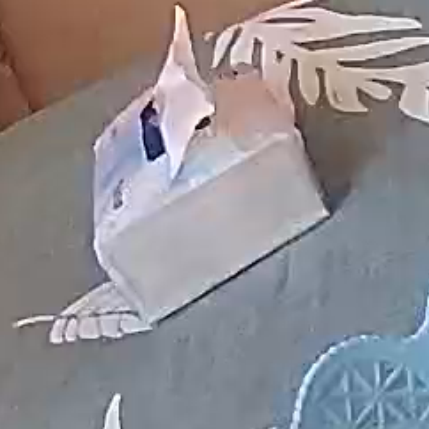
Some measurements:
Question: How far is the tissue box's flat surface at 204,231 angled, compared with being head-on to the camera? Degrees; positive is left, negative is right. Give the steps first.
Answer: Normal (right, down, forward): (0.07, 0.31, -0.95)
Result: -4

